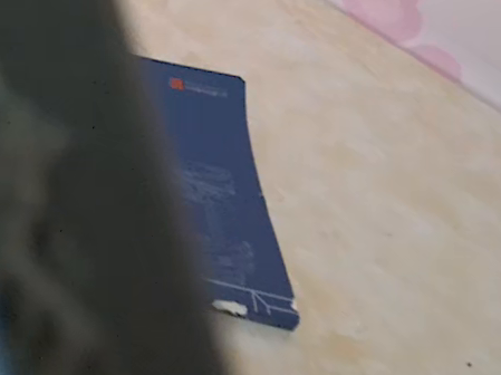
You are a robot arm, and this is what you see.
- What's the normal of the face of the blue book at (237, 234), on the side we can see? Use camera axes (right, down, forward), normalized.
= (0.40, -0.61, -0.68)
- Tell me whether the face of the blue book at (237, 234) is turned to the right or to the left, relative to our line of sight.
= to the right
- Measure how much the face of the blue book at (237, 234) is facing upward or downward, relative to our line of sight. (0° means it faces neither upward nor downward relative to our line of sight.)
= upward by 38 degrees
